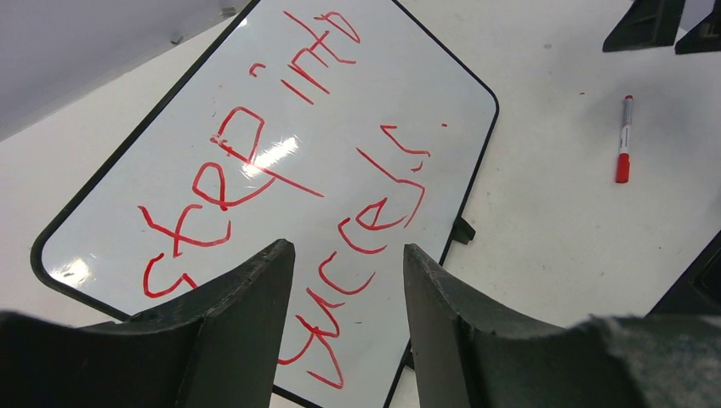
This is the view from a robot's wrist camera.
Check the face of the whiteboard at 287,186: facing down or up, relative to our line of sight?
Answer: up
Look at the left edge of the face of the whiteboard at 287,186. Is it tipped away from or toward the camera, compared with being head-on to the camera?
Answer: toward the camera
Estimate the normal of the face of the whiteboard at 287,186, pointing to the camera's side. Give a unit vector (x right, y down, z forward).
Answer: x=0.46, y=-0.20, z=-0.87
